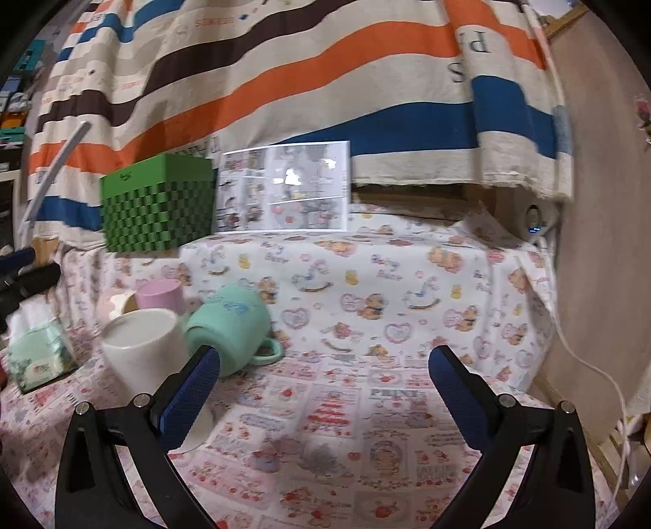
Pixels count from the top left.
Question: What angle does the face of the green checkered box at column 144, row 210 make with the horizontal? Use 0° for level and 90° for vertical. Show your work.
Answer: Normal (right, down, forward): x=-0.11, y=0.29, z=-0.95
Up: x=0.00, y=-0.97, z=-0.23
Result: 86 deg

